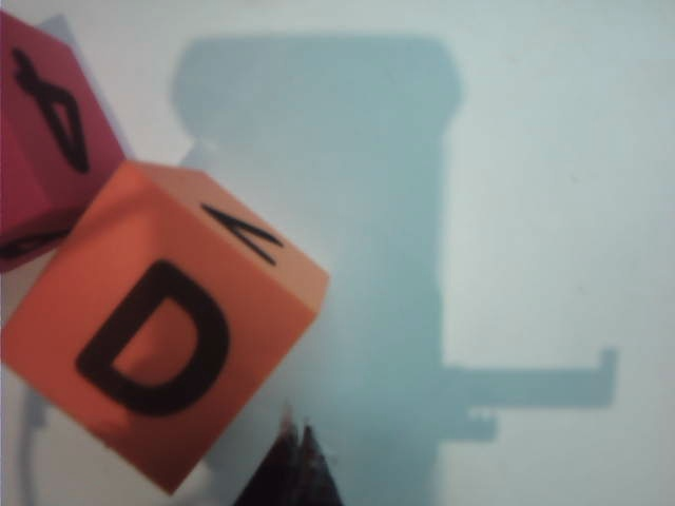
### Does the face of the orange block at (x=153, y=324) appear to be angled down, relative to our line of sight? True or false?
true

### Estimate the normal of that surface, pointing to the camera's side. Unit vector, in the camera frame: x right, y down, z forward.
(-0.02, 0.12, -0.99)

